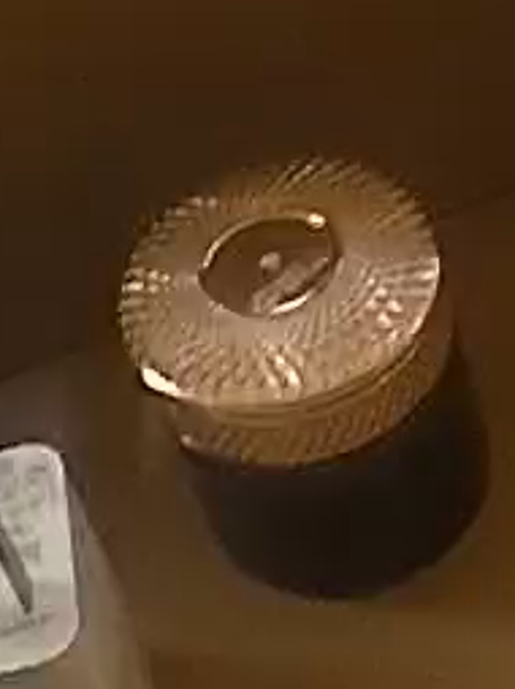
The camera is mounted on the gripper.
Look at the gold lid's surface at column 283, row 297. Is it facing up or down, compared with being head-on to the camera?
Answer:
Up
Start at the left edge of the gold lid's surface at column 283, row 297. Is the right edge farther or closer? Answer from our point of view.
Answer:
Closer
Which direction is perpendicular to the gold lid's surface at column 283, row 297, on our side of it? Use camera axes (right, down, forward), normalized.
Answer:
[-0.37, -0.61, -0.70]
